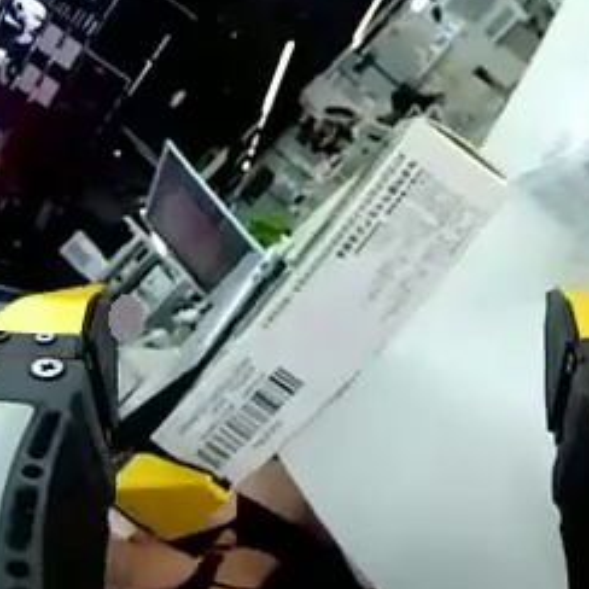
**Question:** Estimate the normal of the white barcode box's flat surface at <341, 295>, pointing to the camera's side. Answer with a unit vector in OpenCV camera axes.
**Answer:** x=-0.12, y=0.26, z=-0.96

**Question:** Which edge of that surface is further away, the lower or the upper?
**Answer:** Lower.

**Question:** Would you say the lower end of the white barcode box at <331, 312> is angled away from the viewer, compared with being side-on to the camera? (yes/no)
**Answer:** Yes.

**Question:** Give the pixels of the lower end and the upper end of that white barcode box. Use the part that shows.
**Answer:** <183, 467> and <465, 142>

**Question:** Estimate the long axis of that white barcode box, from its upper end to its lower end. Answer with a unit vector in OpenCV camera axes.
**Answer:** x=-0.61, y=0.75, z=0.28

